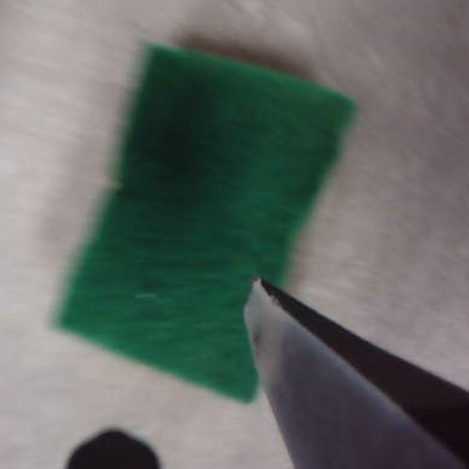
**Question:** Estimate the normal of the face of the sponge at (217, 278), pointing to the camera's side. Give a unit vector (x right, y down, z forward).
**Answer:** (0.01, 0.05, -1.00)

